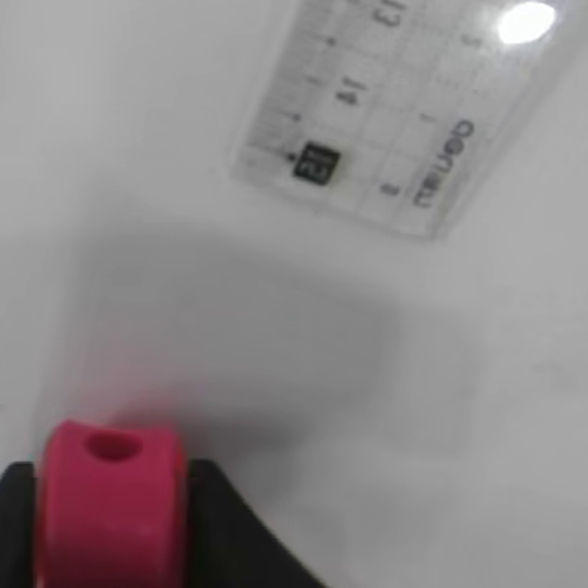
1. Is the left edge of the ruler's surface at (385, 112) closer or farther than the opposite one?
Closer.
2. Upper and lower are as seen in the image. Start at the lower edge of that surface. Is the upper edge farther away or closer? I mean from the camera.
Closer.
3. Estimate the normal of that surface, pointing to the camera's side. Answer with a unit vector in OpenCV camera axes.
(0.14, 0.38, -0.91)
